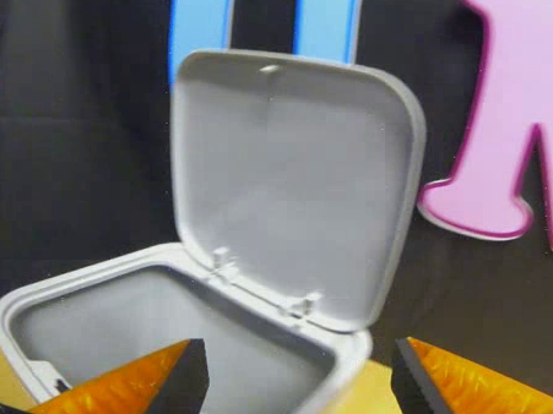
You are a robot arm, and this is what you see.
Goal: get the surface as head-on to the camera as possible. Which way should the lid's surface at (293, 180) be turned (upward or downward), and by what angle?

Turn it 20° upward.

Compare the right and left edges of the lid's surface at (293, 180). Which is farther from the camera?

The left edge.

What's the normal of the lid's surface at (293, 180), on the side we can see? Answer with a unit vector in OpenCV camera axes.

x=-0.57, y=0.34, z=-0.75

